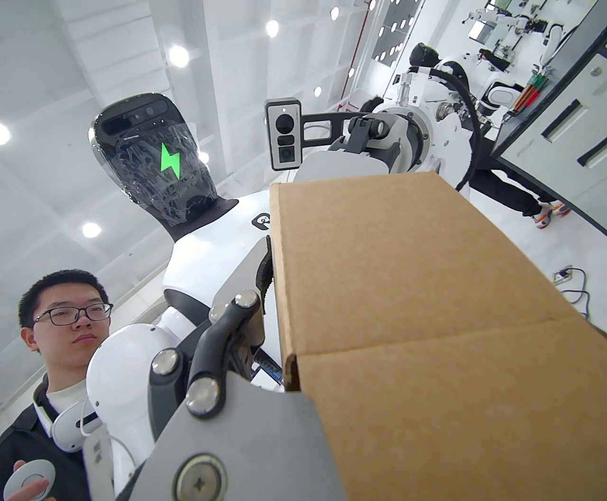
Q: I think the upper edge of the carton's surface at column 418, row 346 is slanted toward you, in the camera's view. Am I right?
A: nope
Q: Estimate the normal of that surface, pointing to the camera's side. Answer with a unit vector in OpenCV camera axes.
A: [-0.02, -0.65, -0.76]
